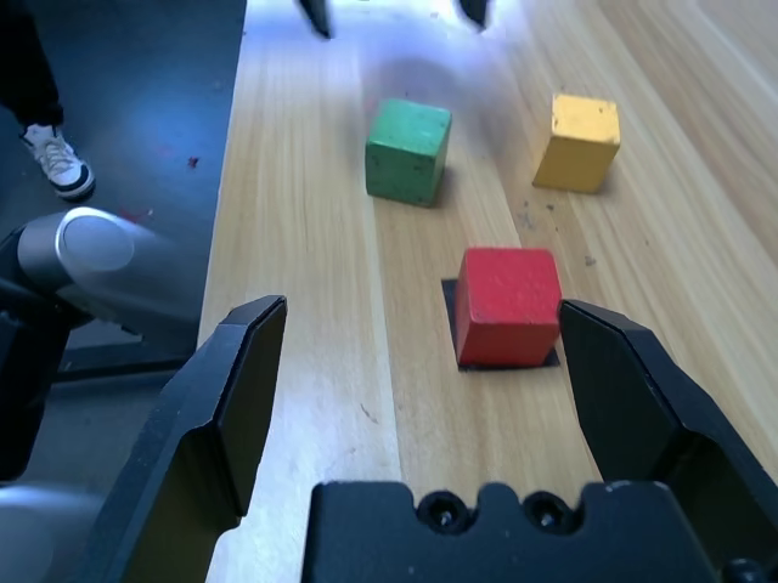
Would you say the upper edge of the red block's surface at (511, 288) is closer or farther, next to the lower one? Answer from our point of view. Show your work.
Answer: Normal (right, down, forward): [0.05, -0.56, -0.82]
Result: farther
